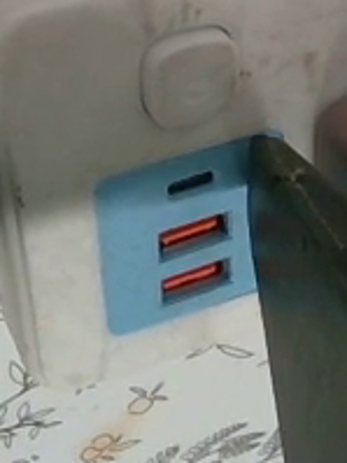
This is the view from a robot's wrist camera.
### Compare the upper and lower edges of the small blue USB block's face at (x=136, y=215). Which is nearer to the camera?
the upper edge

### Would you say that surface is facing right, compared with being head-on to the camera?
yep

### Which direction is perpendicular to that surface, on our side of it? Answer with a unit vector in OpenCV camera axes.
x=0.38, y=0.57, z=-0.73

